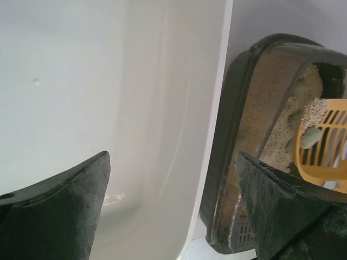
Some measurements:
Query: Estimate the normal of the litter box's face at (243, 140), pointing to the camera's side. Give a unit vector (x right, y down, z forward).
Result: [-0.61, 0.06, -0.79]
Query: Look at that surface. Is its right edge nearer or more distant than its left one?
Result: Nearer
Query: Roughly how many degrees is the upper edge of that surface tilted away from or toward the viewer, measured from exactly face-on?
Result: Toward by 6 degrees
